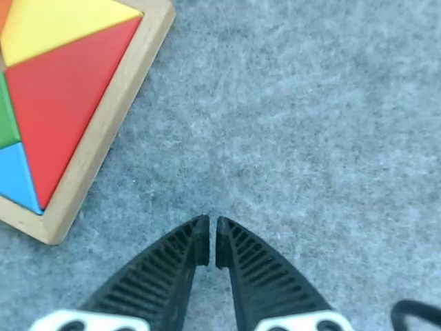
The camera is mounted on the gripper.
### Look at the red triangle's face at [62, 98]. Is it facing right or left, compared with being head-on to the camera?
Left

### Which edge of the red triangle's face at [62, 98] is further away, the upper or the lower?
Upper

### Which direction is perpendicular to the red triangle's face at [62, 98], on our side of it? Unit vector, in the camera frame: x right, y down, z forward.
(-0.07, -0.13, -0.99)

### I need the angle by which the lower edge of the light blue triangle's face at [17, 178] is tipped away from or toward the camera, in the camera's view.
Toward by 6 deg

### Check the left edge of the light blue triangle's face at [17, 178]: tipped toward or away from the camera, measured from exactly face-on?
Away

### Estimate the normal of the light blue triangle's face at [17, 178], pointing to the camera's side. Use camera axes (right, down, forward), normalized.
(-0.10, -0.12, -0.99)

